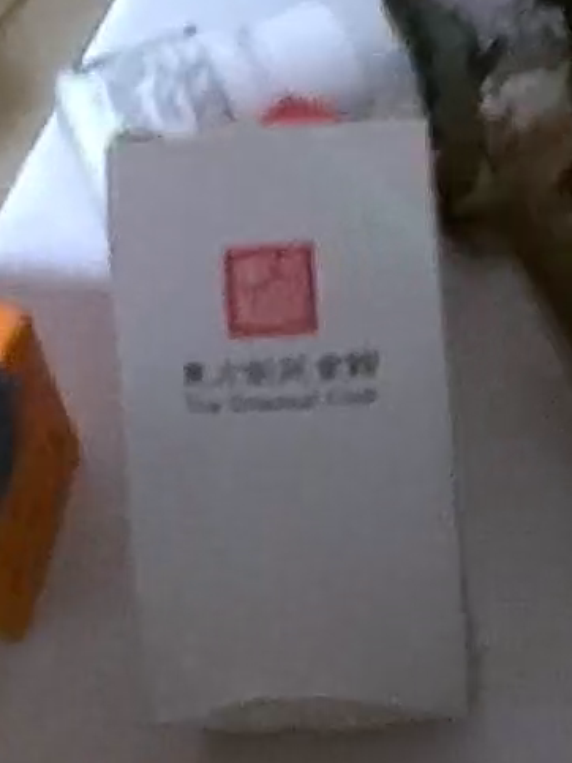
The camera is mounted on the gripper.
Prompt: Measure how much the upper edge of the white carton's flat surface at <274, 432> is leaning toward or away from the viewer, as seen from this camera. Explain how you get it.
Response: Normal (right, down, forward): [-0.10, 0.06, -0.99]
Result: Toward the viewer by 6°

